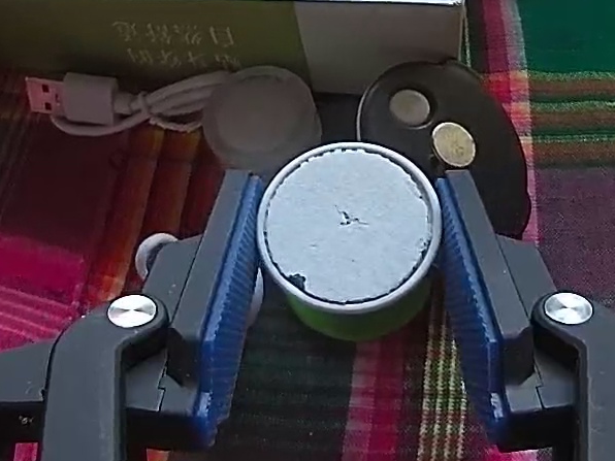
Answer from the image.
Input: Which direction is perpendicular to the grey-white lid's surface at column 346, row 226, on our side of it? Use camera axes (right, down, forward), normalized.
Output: x=-0.16, y=-0.34, z=-0.93
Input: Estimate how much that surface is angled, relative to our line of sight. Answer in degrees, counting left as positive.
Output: 7
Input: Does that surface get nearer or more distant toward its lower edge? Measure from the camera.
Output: nearer
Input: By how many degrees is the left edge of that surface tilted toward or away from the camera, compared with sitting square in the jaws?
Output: away by 7°
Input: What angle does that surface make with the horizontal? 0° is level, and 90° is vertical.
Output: 5°
